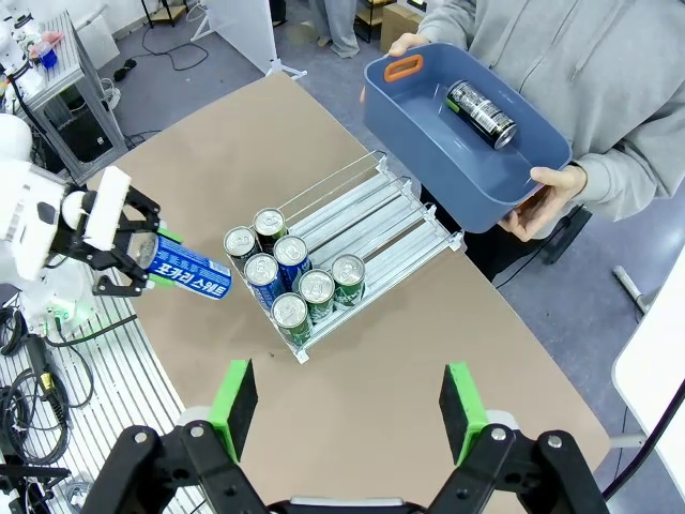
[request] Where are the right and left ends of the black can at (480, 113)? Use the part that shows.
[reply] (510, 140) and (450, 87)
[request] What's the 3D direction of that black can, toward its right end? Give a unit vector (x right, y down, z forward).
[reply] [0.60, 0.74, -0.31]
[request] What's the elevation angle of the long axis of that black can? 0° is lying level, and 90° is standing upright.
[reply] 0°
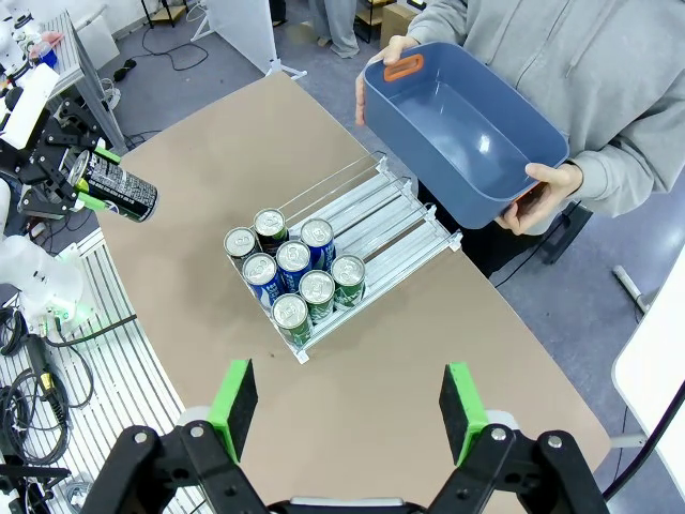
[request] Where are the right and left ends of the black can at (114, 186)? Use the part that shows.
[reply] (154, 210) and (75, 162)
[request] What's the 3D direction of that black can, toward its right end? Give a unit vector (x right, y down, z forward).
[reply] [0.44, 0.36, 0.82]
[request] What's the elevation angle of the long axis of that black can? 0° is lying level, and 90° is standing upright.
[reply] 63°
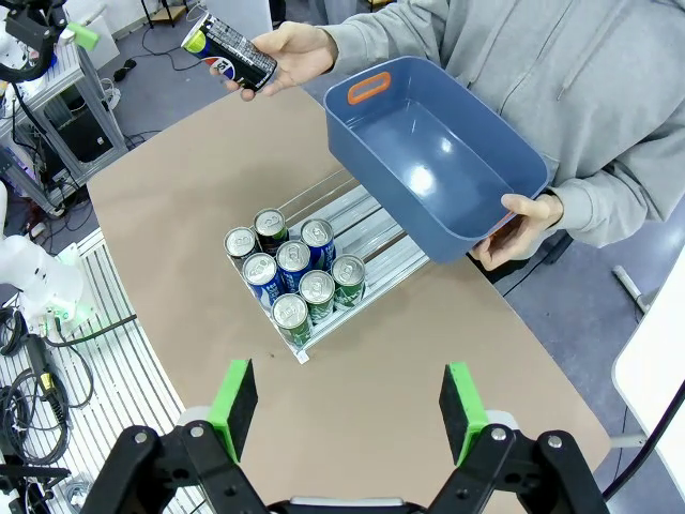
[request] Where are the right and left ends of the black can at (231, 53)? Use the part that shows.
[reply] (267, 81) and (194, 26)
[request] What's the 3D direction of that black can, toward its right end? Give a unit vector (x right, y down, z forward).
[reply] [0.57, 0.31, 0.76]
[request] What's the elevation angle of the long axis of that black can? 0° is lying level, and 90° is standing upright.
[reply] 54°
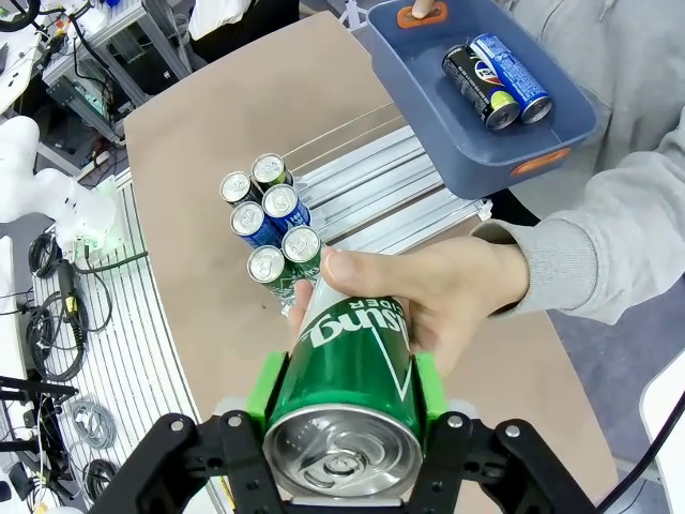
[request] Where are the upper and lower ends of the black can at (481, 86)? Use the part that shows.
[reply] (450, 49) and (510, 123)
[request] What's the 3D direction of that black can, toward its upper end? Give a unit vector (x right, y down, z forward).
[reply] [-0.40, -0.86, 0.31]
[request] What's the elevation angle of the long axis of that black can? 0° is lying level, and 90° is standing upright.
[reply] 1°
